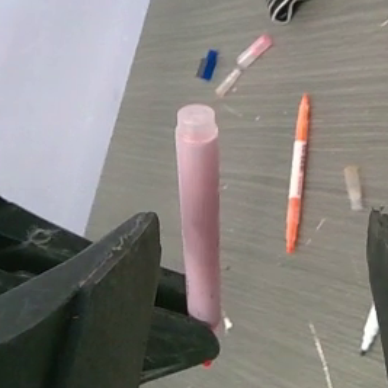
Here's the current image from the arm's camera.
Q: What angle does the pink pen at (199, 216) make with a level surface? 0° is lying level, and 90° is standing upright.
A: 34°.
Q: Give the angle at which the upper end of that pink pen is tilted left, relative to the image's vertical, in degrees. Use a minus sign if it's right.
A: 2
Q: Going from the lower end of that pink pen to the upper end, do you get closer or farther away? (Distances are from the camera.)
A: Closer.
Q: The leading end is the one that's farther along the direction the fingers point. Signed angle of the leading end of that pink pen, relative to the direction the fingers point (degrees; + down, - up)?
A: -75
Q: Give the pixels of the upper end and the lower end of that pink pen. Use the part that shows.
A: (195, 105) and (205, 331)
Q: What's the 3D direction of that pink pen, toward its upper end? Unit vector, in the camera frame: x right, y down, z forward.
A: x=-0.04, y=-0.78, z=-0.63
